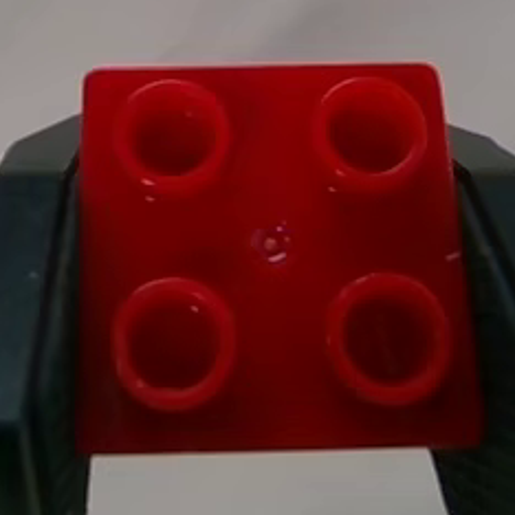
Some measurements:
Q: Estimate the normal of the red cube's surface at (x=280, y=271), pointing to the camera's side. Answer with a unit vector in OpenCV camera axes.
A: [0.03, -0.06, -1.00]
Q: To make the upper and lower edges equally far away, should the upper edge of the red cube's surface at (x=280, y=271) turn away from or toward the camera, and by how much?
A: turn it 2° toward the camera
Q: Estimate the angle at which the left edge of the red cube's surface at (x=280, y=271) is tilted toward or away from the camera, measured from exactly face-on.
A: 3° toward the camera
